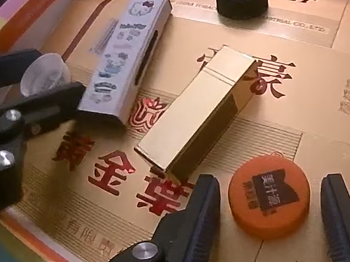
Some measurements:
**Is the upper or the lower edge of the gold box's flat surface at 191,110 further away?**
the upper edge

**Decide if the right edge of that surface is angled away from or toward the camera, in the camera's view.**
toward the camera

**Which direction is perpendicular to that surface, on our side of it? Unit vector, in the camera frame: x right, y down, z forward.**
(-0.29, -0.45, -0.84)

